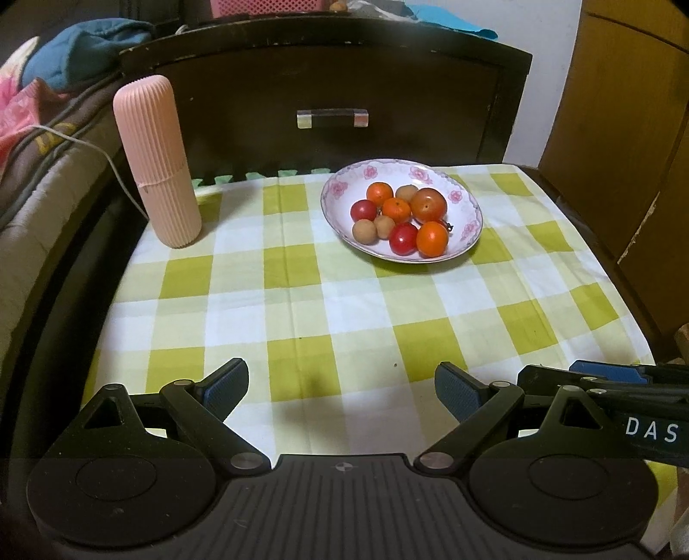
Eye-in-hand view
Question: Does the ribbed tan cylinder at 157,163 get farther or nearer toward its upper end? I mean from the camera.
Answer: nearer

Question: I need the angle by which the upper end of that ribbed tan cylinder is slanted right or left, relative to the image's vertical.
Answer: 15 degrees left

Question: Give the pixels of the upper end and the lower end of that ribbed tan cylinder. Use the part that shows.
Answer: 138,79 and 183,246

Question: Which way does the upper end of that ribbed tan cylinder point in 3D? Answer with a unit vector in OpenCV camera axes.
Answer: [0.08, -0.65, -0.76]

